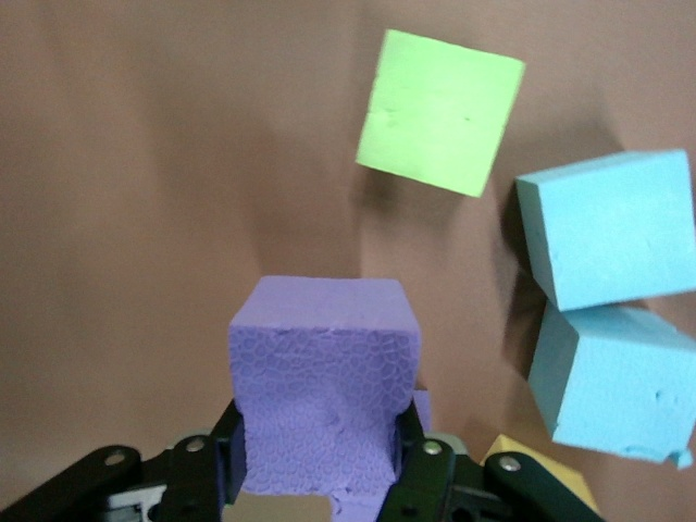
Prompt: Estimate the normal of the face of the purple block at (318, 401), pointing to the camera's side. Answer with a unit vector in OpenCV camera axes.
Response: (-0.01, 0.22, -0.97)

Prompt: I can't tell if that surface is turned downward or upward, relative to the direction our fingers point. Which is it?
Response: Down.

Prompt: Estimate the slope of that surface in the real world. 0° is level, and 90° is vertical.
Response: 10°.

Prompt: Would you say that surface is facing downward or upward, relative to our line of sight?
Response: Down.

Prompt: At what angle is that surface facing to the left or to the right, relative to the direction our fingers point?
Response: 0°.

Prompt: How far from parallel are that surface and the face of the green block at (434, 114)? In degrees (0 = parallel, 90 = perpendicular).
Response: 11°.

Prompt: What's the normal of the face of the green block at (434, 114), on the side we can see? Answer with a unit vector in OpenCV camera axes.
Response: (-0.20, 0.24, -0.95)

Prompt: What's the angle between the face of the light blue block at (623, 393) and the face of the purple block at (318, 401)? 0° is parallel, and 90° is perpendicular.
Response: 10°.

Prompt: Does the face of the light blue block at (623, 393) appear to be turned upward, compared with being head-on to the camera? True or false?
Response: False.

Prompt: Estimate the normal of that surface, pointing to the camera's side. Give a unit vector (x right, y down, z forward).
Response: (-0.18, 0.23, -0.96)

